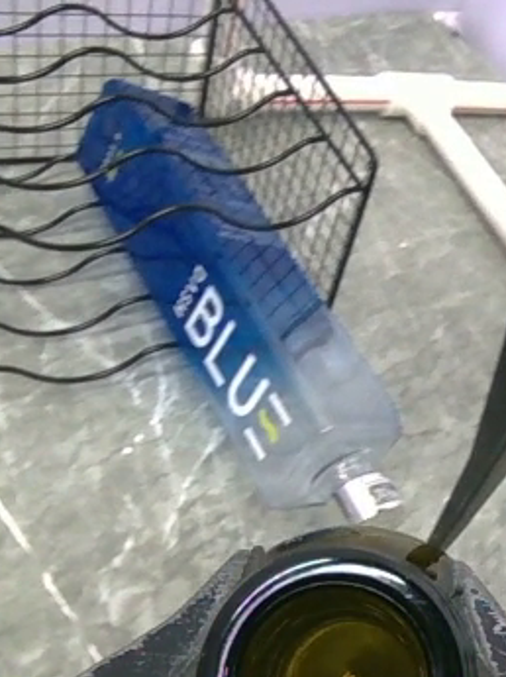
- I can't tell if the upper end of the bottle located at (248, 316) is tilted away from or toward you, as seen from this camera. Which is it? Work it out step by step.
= Ends: upper (107, 82); lower (372, 521)
Axis, lower to upper (right, down, forward): [-0.42, -0.71, 0.56]
Result: Away
